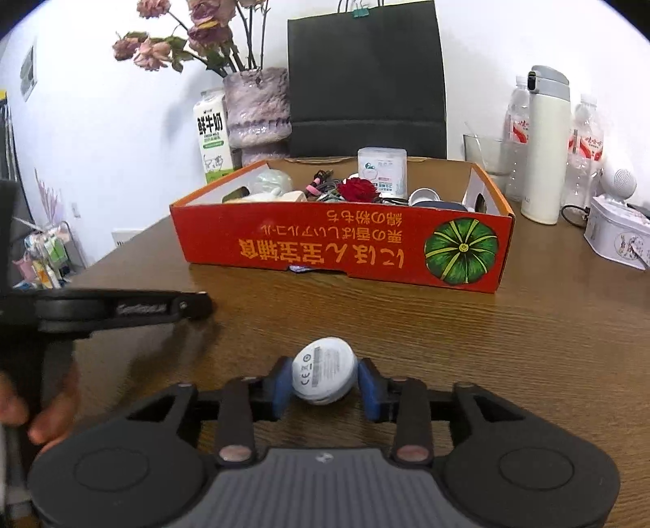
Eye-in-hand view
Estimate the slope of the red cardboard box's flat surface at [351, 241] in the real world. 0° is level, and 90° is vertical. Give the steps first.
Normal (right, down, forward): [-0.30, 0.54, -0.79]
Up: [-0.09, -0.87, -0.49]
Result: 87°
